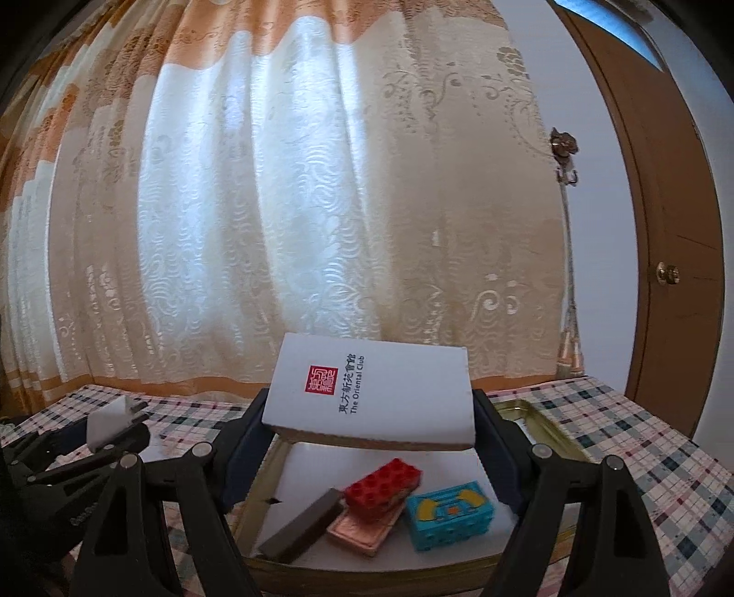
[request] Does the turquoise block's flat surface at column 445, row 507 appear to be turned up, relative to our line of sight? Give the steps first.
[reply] Normal (right, down, forward): [-0.06, -0.99, -0.11]
Result: Yes
